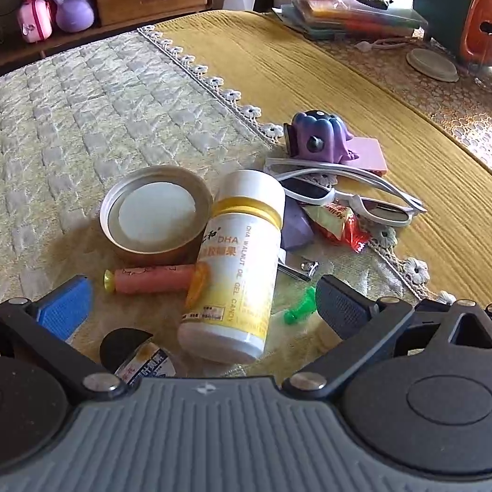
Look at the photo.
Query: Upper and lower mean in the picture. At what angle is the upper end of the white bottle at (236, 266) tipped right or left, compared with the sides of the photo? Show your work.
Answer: Ends: upper (250, 169); lower (220, 362)
Result: 9° right
